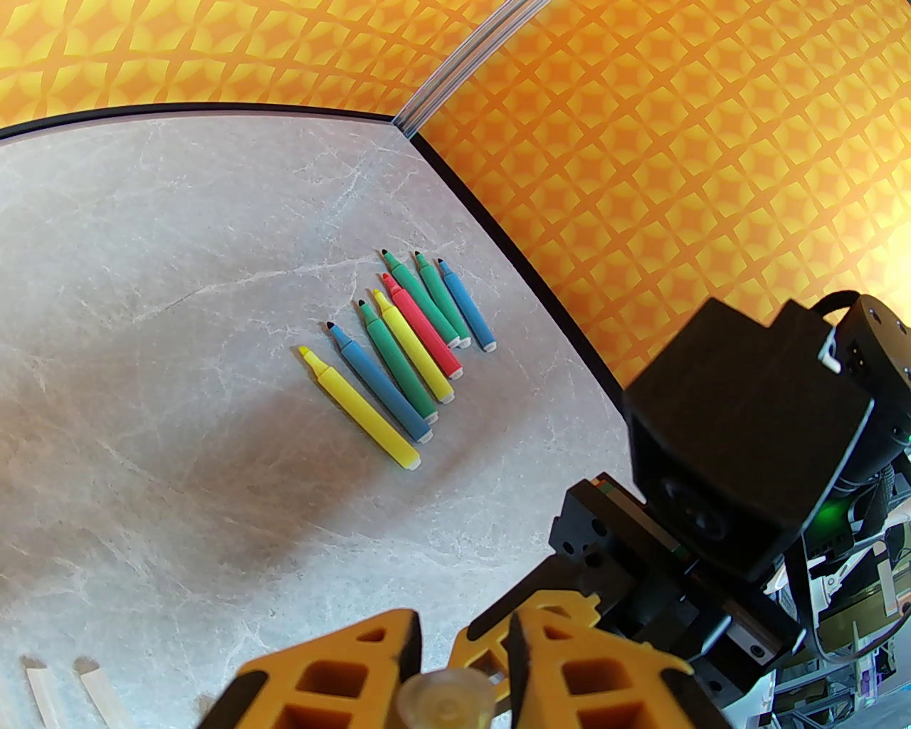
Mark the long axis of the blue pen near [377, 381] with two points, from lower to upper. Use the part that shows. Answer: [428, 440] and [327, 322]
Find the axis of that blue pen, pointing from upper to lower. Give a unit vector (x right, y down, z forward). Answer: (0.65, 0.76, 0.02)
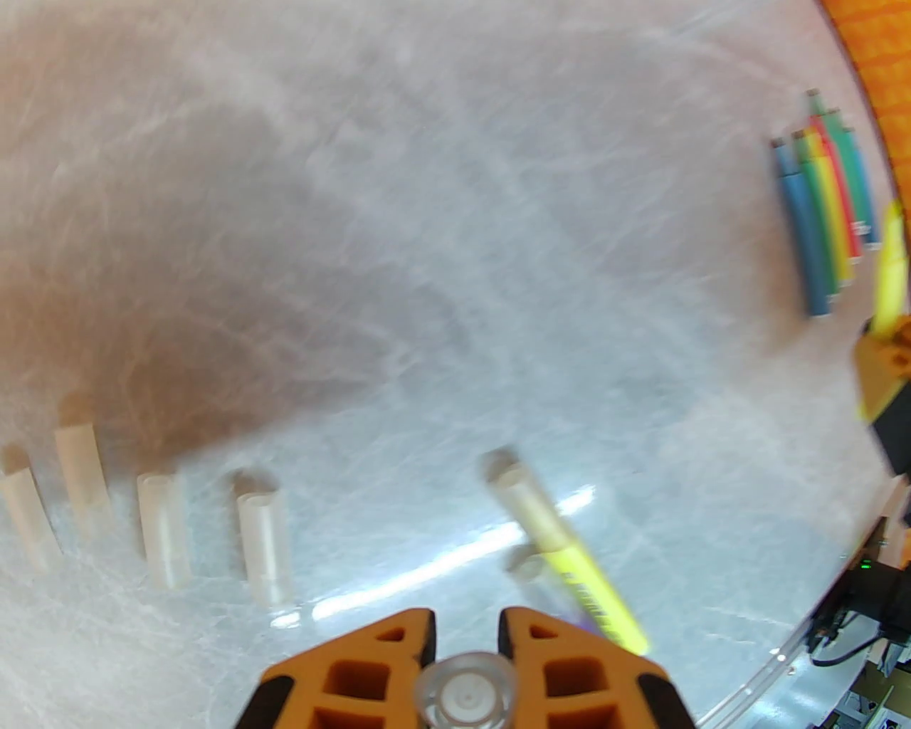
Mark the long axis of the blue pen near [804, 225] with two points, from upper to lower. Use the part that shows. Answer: [780, 138] and [820, 315]
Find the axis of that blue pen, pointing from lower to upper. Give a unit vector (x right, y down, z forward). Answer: (-0.27, -0.95, -0.16)
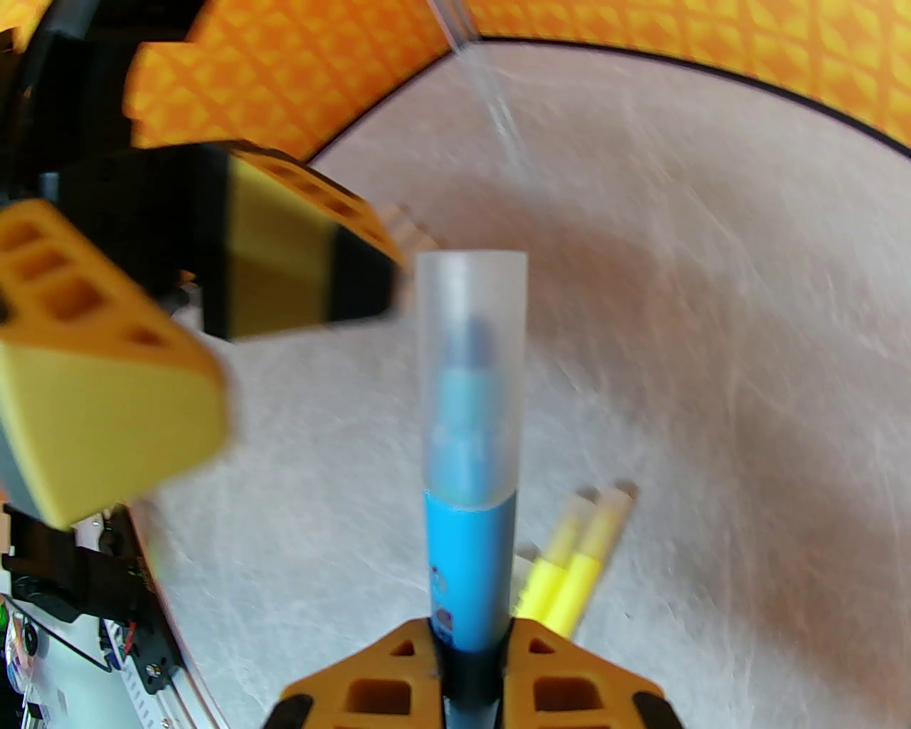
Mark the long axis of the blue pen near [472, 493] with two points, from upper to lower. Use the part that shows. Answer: [471, 251] and [471, 728]
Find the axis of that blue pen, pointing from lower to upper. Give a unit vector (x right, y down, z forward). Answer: (-0.01, -0.98, -0.21)
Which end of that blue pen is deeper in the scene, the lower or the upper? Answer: the lower end
